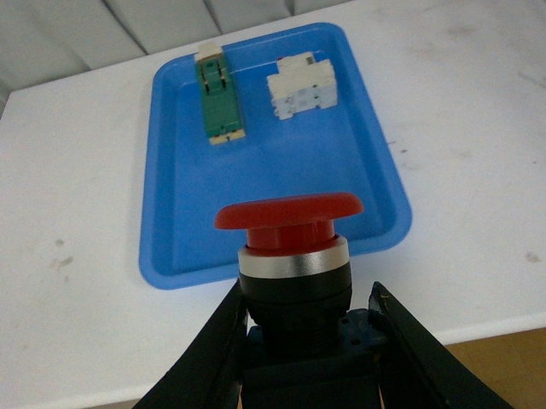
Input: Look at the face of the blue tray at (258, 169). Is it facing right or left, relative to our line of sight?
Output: Left
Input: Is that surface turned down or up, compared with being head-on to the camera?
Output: Up
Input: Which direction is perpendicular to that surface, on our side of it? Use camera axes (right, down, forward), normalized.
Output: (-0.17, -0.47, -0.87)
